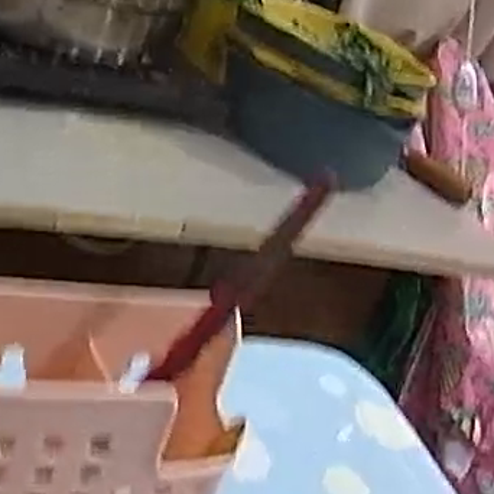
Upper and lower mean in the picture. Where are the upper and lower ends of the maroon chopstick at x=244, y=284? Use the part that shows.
x=332, y=177 and x=152, y=387
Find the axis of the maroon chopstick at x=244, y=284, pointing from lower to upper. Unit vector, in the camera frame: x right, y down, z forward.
x=0.66, y=-0.73, z=-0.16
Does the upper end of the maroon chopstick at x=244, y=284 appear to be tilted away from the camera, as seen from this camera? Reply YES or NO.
NO
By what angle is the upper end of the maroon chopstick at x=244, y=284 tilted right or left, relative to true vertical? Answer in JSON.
{"direction": "right", "degrees": 21}
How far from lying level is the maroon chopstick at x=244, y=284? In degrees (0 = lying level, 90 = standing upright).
65 degrees.
